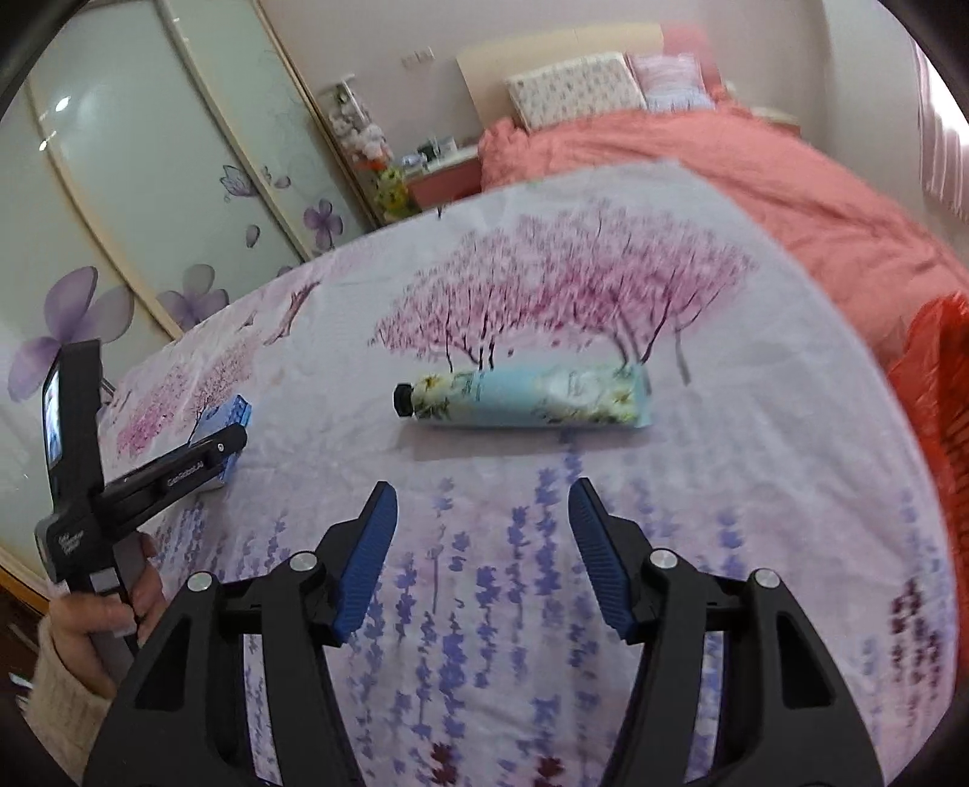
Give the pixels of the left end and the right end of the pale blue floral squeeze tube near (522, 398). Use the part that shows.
(393, 398) and (651, 398)
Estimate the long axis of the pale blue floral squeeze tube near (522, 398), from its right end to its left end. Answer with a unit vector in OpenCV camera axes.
[-0.96, 0.00, 0.27]
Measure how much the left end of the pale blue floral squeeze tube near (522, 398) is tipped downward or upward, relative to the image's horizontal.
0°
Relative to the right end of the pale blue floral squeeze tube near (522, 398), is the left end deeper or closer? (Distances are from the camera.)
Deeper
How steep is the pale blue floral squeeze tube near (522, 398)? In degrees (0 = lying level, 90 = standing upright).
6°
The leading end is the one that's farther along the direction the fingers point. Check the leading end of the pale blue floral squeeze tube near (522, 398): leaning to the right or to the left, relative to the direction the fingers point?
Left
